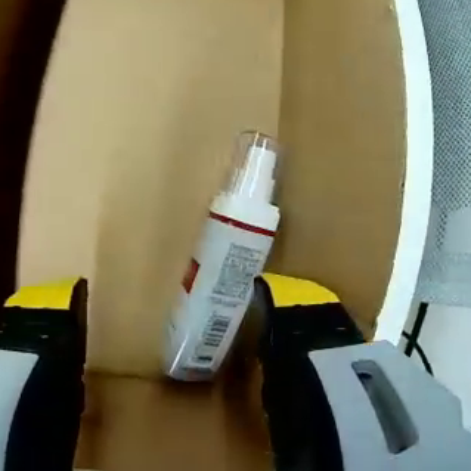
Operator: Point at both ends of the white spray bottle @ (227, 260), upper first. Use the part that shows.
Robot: (262, 134) and (182, 382)
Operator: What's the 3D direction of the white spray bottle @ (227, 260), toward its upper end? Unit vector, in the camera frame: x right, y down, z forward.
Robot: x=0.28, y=-0.96, z=-0.05
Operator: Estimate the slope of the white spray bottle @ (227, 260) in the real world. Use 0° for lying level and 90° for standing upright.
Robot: 2 deg
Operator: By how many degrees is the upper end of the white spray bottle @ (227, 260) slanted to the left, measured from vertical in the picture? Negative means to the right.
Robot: -18
